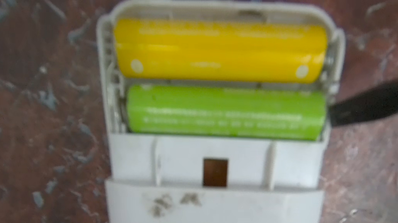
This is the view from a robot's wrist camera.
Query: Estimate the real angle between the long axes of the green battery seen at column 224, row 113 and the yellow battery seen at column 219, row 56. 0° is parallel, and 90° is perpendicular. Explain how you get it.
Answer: Ends: right column 325, row 116; left column 126, row 110
Axis, left to right (right, down, forward): [1.00, 0.02, -0.05]
Other ends: right column 323, row 65; left column 115, row 46
Other axis, left to right: [1.00, 0.06, -0.05]
Result: 3 degrees
